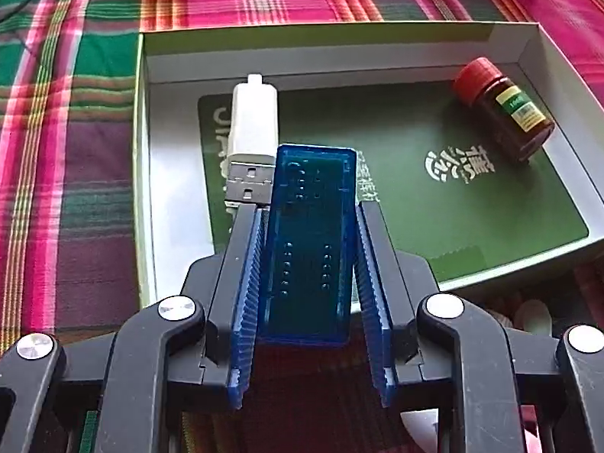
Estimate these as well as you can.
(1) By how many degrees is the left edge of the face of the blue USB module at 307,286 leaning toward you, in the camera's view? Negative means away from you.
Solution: 6
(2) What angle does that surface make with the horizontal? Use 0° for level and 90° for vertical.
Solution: 19°
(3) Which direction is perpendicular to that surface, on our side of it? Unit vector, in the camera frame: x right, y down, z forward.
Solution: (0.09, -0.17, -0.98)
